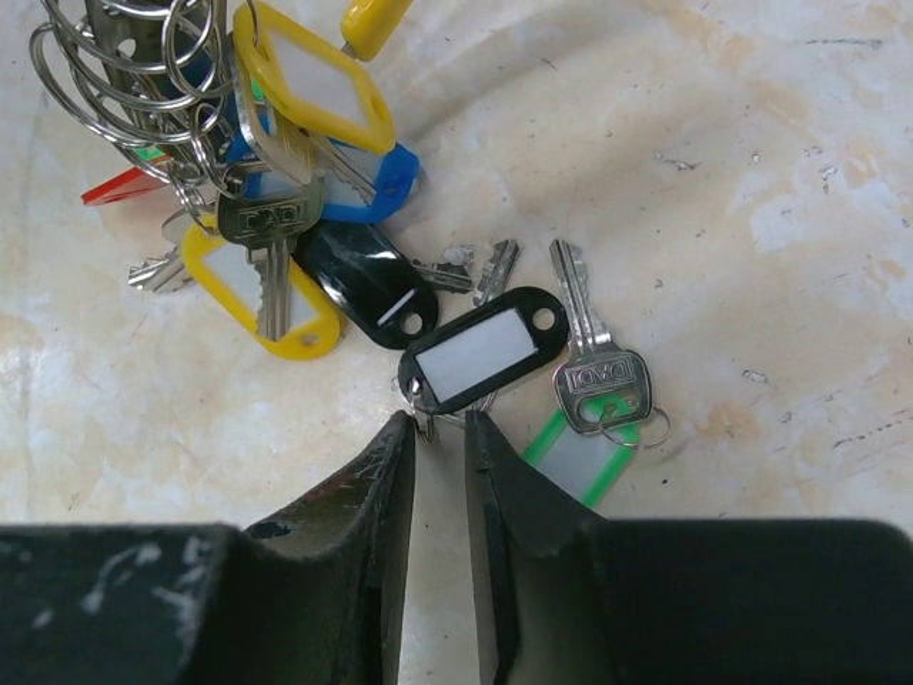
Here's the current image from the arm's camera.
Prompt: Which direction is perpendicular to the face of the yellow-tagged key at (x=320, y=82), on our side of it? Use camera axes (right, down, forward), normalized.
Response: [0.75, -0.34, -0.58]

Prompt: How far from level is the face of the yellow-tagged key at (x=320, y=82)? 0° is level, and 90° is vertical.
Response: 58°

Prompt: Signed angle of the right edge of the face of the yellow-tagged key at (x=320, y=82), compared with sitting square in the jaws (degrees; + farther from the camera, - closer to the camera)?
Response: 47

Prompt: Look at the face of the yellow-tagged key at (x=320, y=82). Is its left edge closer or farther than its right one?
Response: closer

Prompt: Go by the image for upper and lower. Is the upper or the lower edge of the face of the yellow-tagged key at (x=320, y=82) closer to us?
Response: lower

